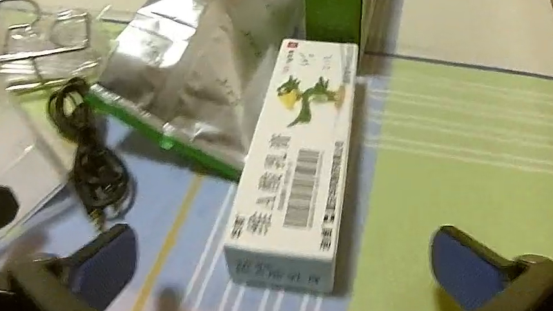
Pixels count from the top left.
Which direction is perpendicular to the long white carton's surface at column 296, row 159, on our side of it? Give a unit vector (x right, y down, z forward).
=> (-0.03, -0.68, -0.74)
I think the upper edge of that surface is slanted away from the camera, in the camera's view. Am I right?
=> Yes
